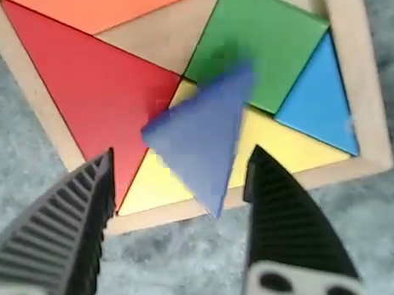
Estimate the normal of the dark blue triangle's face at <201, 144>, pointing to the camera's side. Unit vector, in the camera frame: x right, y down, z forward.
x=-0.14, y=0.42, z=-0.90
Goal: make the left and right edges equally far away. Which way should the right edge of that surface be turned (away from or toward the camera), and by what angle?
Turn it 8 degrees away from the camera.
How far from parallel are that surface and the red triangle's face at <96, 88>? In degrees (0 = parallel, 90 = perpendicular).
8 degrees.
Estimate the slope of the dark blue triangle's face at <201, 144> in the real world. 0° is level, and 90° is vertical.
7 degrees.
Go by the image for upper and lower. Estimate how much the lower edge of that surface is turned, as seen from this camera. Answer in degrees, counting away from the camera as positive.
25
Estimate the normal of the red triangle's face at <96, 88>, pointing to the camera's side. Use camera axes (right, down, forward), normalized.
x=-0.04, y=0.51, z=-0.86
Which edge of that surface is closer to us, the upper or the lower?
The upper edge.
